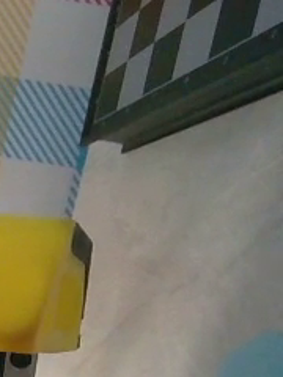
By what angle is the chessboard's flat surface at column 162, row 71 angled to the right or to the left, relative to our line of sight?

65 deg to the left

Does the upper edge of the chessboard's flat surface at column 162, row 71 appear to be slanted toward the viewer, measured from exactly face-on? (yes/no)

No

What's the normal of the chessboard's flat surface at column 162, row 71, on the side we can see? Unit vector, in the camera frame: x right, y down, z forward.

(-0.88, -0.22, -0.43)

